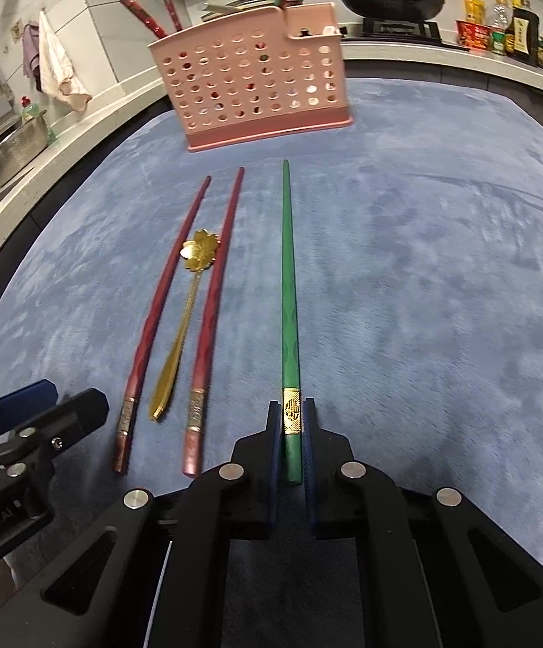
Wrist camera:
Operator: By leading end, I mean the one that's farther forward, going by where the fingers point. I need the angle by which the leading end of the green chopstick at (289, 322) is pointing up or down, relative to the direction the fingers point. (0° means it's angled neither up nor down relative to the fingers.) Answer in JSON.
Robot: {"direction": "up", "degrees": 43}
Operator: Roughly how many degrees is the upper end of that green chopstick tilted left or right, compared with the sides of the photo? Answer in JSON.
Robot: {"direction": "left", "degrees": 1}
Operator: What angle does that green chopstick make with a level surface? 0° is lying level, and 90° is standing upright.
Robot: 1°.
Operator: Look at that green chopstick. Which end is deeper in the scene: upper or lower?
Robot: The upper end.
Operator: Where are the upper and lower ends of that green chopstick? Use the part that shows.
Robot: (285, 160) and (294, 484)
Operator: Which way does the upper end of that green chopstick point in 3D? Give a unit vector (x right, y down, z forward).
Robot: (0.01, -0.83, 0.56)
